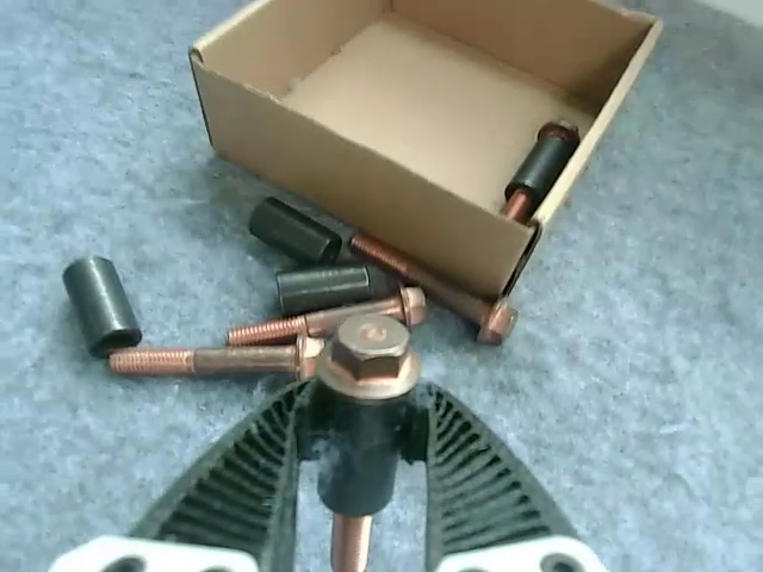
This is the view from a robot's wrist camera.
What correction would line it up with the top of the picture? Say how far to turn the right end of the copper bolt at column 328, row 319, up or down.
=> Turn it 12 deg down.
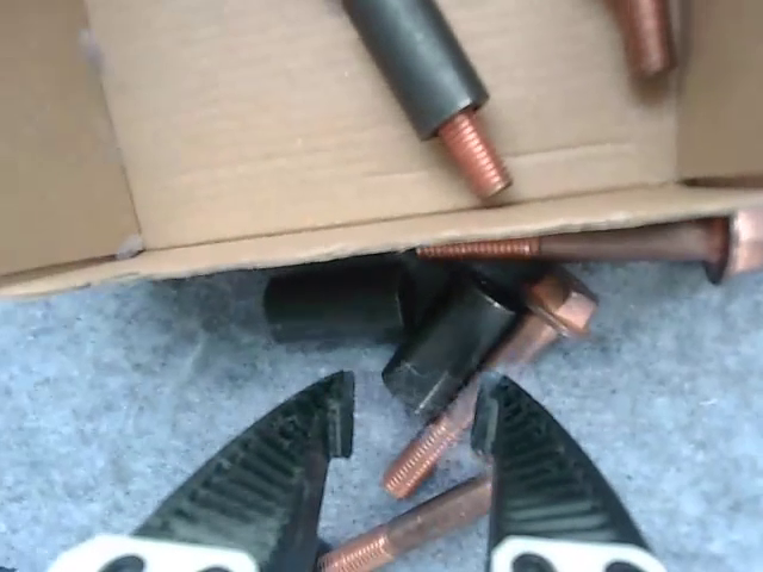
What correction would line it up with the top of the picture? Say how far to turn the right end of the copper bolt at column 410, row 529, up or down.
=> Turn it 23 deg down.
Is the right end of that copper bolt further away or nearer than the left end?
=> Nearer.
